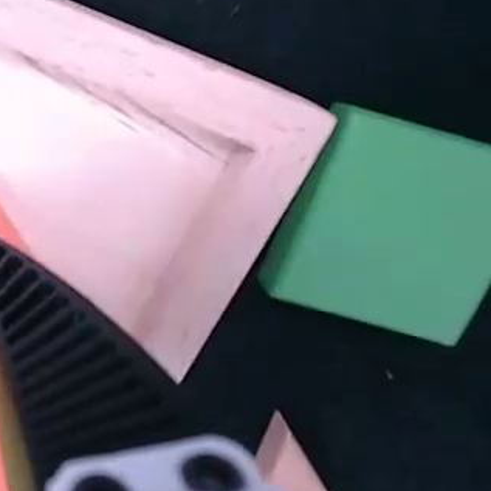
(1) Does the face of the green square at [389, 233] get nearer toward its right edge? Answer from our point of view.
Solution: no
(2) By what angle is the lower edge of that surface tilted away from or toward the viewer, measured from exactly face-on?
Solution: 30 degrees away
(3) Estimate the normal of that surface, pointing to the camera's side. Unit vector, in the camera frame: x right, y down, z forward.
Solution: [0.24, 0.48, -0.84]
